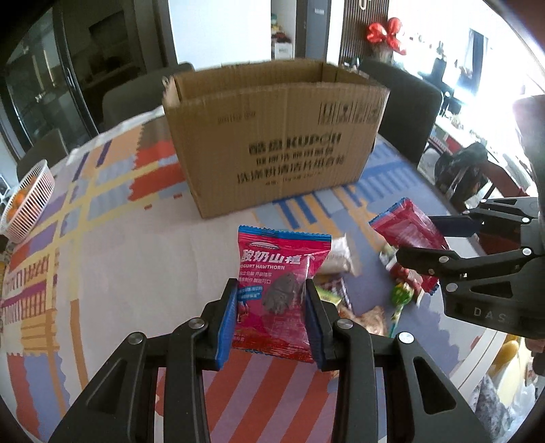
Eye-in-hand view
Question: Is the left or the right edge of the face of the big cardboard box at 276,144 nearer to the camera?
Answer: left

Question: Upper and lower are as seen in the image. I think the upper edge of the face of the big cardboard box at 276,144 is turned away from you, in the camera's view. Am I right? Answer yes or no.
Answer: no

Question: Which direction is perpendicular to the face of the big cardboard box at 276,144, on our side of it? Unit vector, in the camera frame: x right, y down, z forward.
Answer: x=0.32, y=0.78, z=-0.54

